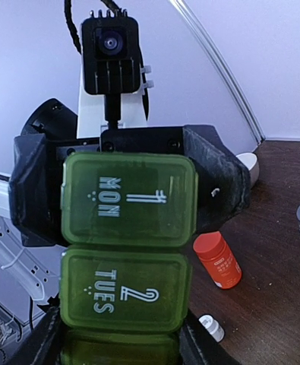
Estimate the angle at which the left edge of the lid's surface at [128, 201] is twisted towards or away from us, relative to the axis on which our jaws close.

2 degrees away

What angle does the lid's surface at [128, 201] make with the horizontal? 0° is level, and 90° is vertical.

73 degrees

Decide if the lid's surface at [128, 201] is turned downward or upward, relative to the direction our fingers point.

up

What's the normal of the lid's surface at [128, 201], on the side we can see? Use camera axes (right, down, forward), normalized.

(0.09, 0.01, -1.00)

